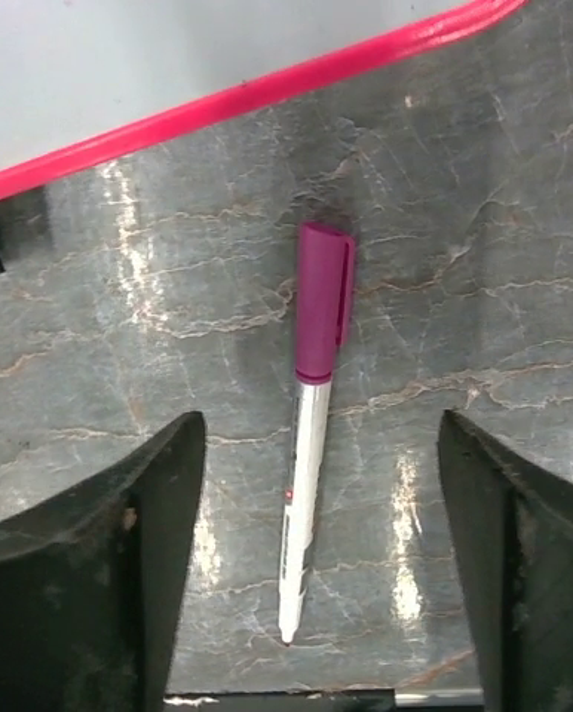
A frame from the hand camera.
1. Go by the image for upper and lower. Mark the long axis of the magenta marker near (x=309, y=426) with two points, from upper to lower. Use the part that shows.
(x=331, y=225) and (x=285, y=643)
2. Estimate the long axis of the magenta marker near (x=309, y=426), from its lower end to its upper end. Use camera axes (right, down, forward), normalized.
(0.07, -0.86, -0.50)
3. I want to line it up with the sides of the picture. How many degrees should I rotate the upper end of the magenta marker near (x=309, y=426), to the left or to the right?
Turn it 6° left
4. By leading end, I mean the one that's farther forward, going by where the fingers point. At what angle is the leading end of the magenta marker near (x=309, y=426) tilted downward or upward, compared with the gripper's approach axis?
70° up
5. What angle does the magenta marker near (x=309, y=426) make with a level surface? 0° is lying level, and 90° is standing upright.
1°
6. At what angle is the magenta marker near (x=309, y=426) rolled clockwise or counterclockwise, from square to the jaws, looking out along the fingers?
7° CW
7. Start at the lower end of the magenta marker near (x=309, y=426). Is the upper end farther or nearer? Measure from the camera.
Nearer
